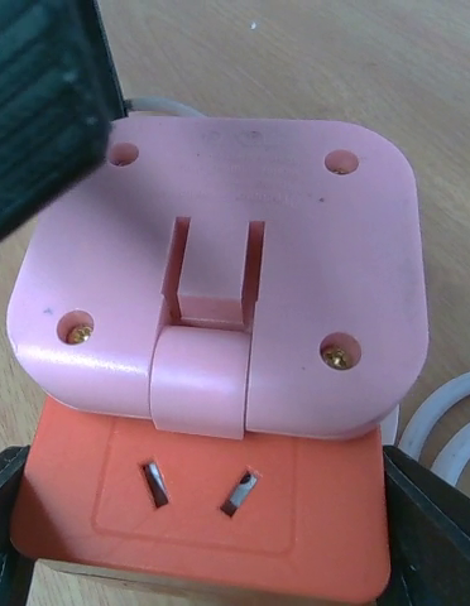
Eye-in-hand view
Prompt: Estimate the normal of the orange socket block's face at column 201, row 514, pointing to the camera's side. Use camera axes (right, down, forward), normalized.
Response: x=-0.02, y=-0.44, z=-0.90

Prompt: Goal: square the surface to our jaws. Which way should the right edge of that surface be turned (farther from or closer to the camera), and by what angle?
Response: turn it 5° farther from the camera

